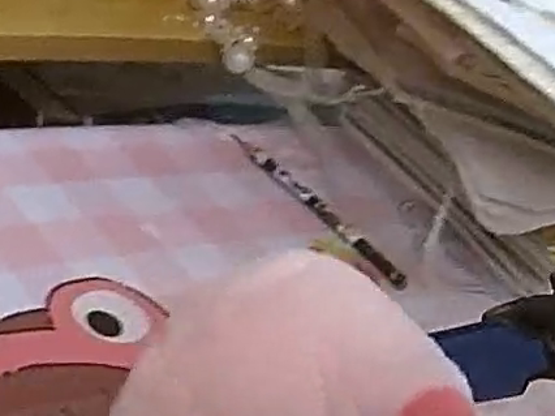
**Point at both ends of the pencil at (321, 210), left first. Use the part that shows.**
(233, 137) and (406, 287)

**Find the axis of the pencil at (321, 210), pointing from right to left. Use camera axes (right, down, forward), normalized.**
x=-0.67, y=-0.56, z=0.48

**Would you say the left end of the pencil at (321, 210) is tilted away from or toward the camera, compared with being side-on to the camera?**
Away

